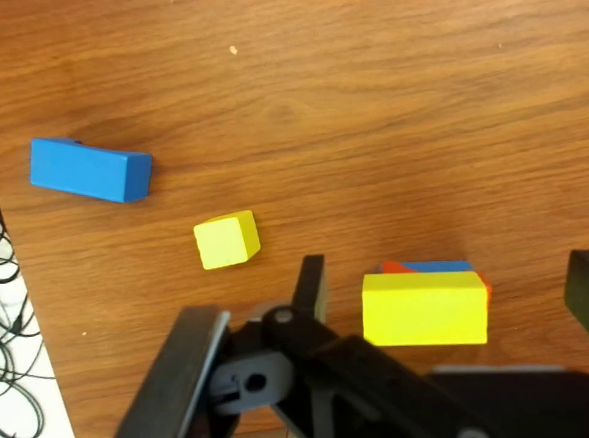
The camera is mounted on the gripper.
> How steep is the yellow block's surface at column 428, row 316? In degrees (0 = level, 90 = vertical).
3 deg
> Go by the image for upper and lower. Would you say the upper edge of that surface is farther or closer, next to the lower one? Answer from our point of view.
Closer
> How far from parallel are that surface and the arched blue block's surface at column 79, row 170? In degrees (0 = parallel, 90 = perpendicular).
3 deg
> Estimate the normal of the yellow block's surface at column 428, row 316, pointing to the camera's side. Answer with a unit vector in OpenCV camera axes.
[-0.24, 0.21, -0.95]
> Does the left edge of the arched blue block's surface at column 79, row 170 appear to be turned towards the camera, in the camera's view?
No
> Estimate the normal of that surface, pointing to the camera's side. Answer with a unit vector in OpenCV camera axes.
[-0.22, 0.17, -0.96]
